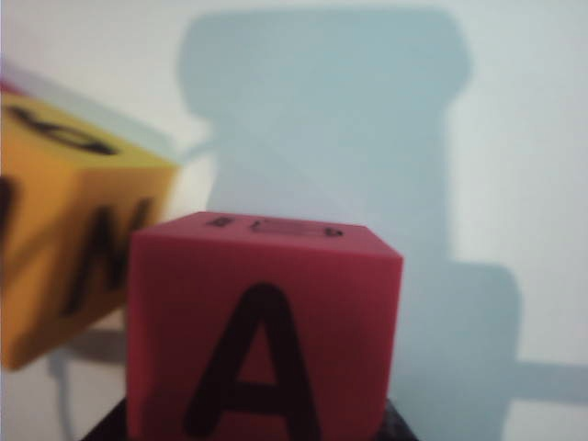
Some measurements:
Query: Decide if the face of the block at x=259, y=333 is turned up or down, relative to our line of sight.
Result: down
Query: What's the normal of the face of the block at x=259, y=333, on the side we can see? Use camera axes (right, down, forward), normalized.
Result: x=0.00, y=0.14, z=-0.99
